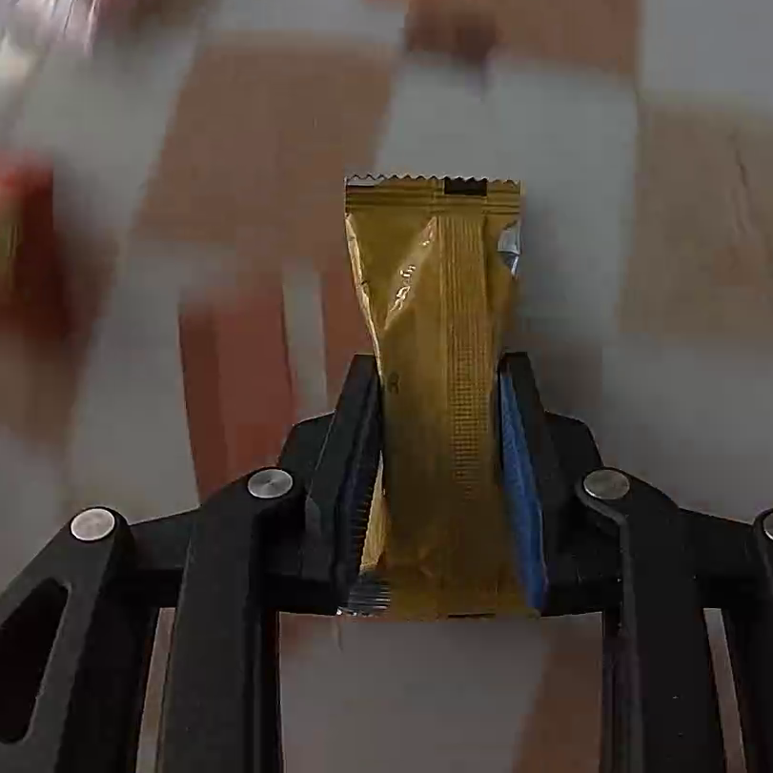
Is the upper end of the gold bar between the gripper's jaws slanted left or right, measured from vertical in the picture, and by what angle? Left by 3 deg
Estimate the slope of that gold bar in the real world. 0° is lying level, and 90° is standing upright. 2 deg
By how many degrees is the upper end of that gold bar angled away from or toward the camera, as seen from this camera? Away by 5 deg
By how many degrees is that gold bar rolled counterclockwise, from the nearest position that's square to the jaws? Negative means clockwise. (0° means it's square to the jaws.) 4
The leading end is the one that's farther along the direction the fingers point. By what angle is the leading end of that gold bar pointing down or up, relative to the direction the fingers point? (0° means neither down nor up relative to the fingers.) Up by 54 deg
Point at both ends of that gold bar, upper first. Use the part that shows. (424, 175) and (450, 621)
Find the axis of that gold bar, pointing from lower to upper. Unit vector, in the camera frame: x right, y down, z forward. x=-0.04, y=-0.99, z=0.10
